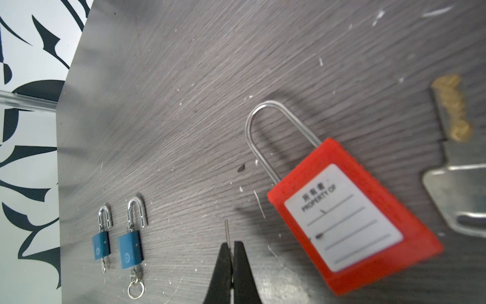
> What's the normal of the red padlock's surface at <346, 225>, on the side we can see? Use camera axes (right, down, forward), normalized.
[-0.56, -0.05, -0.83]
